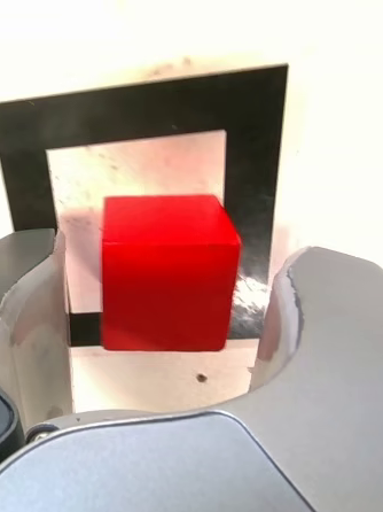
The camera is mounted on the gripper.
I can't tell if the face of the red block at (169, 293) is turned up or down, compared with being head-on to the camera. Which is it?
Down
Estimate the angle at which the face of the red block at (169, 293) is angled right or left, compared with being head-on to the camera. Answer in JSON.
{"direction": "right", "degrees": 5}
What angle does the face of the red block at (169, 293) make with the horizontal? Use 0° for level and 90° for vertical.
5 deg
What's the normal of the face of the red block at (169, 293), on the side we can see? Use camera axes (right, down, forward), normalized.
[0.13, 0.38, -0.92]
